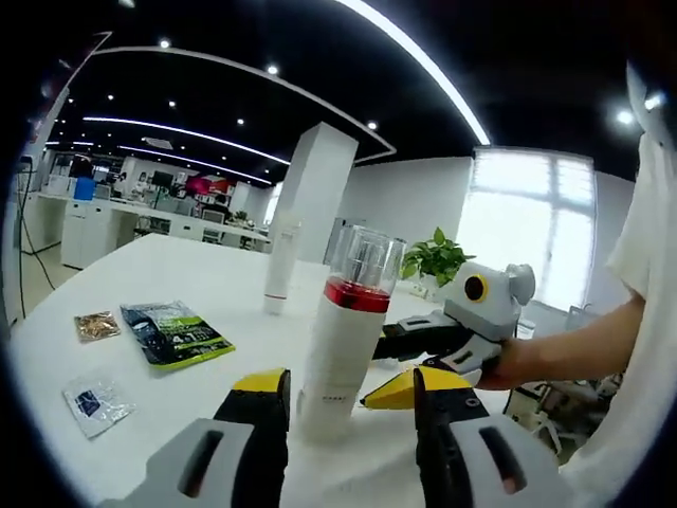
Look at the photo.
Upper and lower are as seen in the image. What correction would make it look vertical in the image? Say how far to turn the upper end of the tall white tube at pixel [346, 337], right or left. turn it left by 17°
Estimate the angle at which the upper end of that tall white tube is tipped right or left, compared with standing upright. 0°
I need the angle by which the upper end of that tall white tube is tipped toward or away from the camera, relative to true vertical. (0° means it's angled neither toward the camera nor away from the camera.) away by 3°
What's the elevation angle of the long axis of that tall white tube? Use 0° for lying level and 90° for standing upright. 87°
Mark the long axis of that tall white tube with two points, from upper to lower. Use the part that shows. [377, 231] and [311, 440]
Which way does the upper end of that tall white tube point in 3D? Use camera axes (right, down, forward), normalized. [0.28, -0.96, -0.01]
